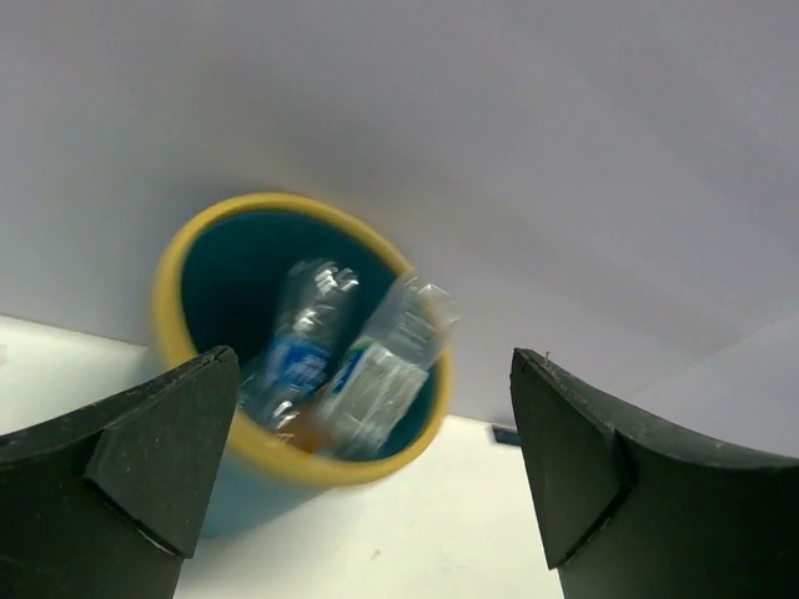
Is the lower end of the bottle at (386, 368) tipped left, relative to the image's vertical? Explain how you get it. Ends: lower (331, 451); upper (438, 287)
Result: yes
